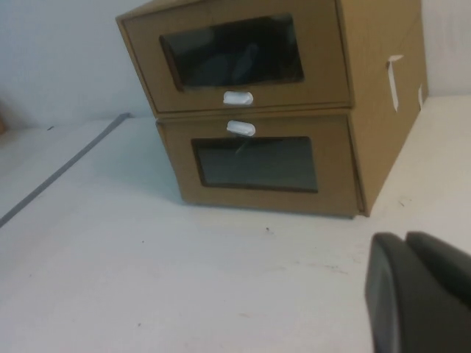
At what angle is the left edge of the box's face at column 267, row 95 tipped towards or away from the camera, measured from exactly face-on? 29 degrees away from the camera
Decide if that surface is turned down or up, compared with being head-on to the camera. down
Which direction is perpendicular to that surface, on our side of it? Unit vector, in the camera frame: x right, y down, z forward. (-0.49, 0.56, -0.67)
